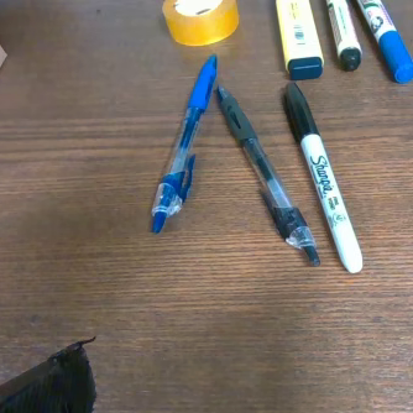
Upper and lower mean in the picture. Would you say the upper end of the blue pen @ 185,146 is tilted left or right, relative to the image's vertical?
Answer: right
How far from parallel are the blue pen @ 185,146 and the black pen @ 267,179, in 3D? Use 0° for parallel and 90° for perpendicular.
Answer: 29°
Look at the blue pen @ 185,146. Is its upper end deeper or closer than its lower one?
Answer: deeper
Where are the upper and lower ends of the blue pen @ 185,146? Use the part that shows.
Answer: 211,54 and 160,234
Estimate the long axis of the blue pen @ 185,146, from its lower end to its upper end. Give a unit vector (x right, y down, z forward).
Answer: x=0.19, y=-0.85, z=0.50
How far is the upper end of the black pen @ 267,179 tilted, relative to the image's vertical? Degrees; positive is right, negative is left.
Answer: -27
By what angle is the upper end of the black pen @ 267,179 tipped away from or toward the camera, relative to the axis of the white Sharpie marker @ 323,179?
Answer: 0°
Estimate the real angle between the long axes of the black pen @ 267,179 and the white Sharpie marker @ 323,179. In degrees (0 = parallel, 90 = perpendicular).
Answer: 10°
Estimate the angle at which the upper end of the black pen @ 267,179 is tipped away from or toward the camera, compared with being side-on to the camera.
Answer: away by 39°
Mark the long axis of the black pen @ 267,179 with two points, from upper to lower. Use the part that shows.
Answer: 219,85 and 313,267
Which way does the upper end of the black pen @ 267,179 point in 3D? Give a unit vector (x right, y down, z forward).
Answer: x=-0.29, y=-0.76, z=0.59
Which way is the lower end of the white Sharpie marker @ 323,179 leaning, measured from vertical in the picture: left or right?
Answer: right
